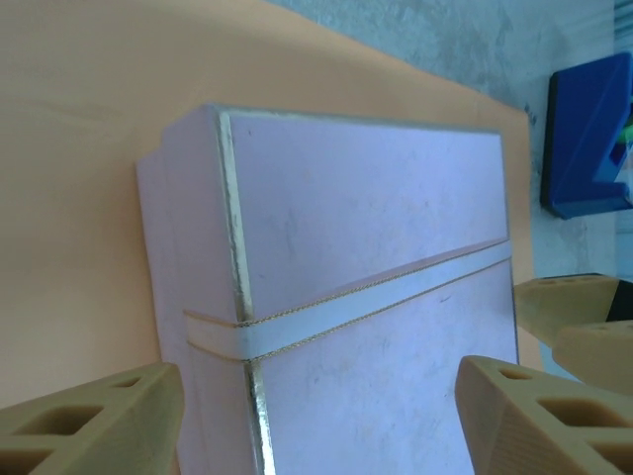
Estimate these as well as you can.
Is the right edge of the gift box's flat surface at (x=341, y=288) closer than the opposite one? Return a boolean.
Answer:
False
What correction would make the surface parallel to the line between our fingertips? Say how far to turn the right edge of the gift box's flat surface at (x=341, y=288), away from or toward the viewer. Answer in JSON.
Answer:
{"turn": "toward", "degrees": 40}
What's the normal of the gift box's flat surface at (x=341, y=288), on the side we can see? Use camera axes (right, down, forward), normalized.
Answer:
(0.64, -0.01, -0.77)
